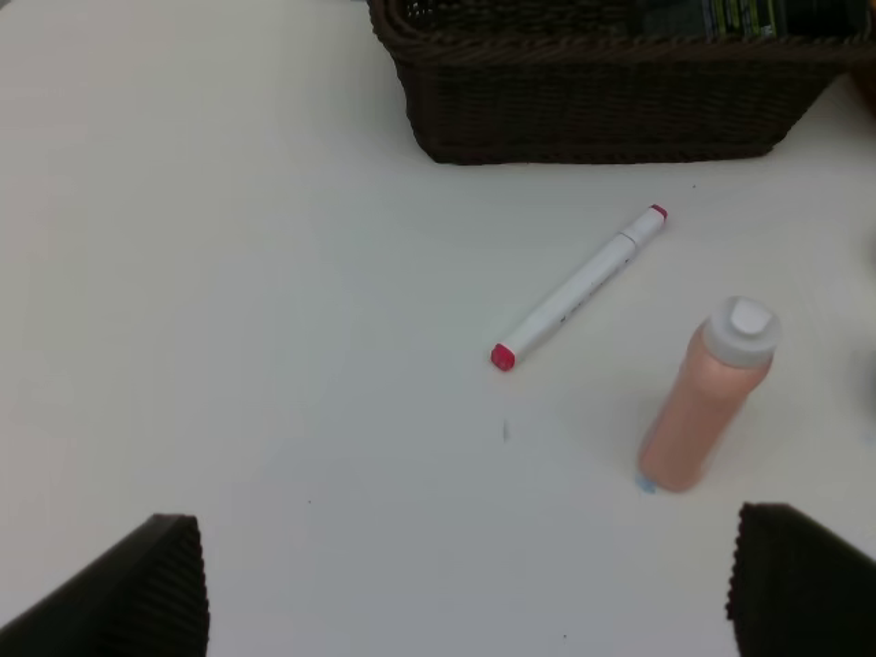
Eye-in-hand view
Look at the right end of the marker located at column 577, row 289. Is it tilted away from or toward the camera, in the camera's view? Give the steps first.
Ends: right column 664, row 209; left column 495, row 365
Axis, left to right (right, down, forward): (0.69, -0.60, 0.40)
Result: Away from the camera

